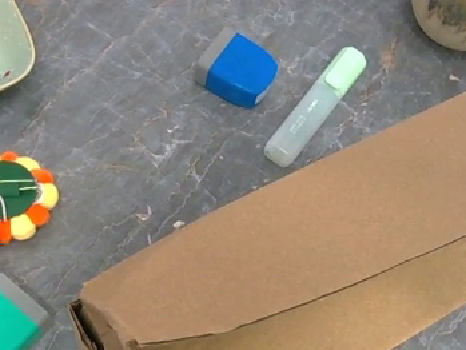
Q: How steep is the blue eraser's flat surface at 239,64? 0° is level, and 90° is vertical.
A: 4°.
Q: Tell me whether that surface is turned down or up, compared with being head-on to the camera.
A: Up.
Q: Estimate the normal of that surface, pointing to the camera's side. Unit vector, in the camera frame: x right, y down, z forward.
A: (0.23, -0.44, -0.87)
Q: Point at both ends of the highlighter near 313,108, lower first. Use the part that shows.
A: 272,161 and 359,51
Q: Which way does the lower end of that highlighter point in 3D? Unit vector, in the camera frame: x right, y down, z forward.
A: (-0.56, 0.67, -0.48)
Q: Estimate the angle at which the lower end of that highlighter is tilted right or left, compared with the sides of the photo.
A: Left by 39°.
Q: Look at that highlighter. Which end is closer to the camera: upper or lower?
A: The lower end.
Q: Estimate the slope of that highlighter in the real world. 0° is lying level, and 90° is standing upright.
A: 2°.
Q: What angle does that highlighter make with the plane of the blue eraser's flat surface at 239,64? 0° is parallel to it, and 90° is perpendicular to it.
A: 1°.
